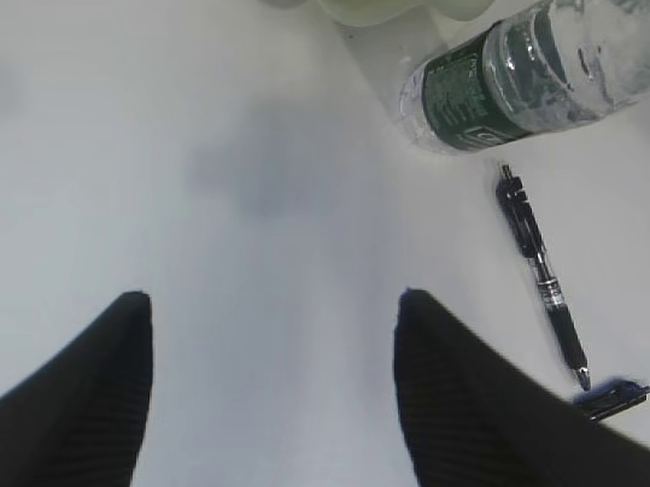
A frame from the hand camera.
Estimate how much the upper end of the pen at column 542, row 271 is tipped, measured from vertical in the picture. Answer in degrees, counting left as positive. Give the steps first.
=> Ends: upper column 500, row 165; lower column 587, row 389
Result: 21
